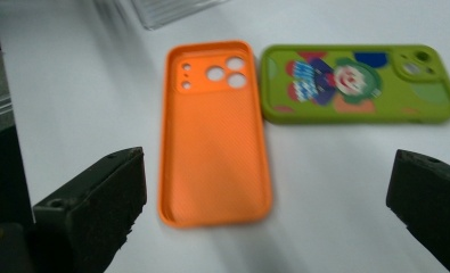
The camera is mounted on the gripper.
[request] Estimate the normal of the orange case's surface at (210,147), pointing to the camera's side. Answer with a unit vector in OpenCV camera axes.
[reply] (-0.11, -0.45, -0.89)
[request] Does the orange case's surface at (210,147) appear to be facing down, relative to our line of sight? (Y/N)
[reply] N
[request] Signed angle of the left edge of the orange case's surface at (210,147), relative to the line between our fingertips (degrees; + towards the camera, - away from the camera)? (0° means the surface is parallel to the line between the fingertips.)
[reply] -3
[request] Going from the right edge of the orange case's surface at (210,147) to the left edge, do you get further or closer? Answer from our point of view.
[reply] Further
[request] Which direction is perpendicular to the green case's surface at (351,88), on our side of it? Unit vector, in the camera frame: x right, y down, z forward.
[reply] (-0.11, -0.45, -0.89)
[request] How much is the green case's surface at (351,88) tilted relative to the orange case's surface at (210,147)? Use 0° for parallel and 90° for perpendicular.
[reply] 0°
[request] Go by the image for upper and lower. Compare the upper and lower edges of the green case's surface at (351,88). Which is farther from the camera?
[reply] Upper
